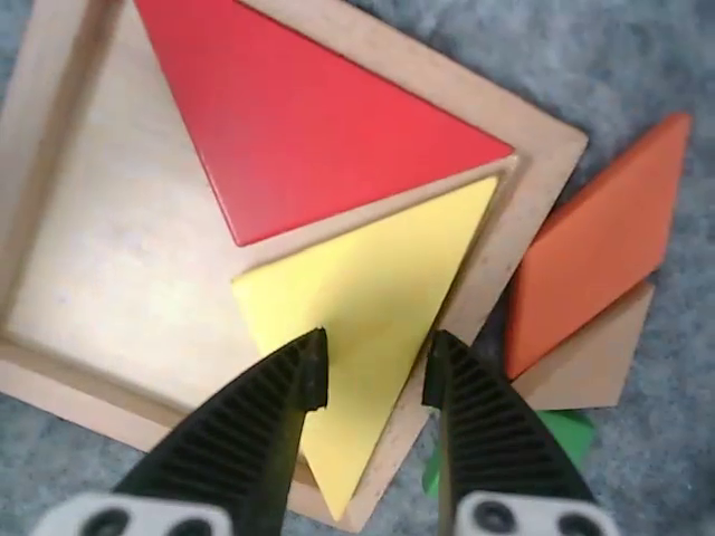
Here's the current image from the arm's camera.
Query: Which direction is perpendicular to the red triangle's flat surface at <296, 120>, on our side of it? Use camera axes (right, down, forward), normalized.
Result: [-0.04, 0.26, -0.97]
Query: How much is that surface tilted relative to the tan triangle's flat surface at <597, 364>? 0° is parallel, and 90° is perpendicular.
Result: 6°.
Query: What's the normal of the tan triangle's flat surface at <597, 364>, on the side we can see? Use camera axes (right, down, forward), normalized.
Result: [0.07, 0.25, -0.97]
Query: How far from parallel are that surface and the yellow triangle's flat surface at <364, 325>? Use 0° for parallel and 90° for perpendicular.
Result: 6°.
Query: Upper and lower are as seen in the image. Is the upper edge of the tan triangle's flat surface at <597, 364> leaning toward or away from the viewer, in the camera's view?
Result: Toward.
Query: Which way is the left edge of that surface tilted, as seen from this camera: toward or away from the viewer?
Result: Toward.
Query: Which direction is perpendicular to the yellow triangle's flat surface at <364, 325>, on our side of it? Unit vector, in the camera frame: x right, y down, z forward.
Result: [-0.04, 0.24, -0.97]
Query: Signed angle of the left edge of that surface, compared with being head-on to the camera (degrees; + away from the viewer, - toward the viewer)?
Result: 2
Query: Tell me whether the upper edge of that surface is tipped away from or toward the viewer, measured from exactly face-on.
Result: Toward.
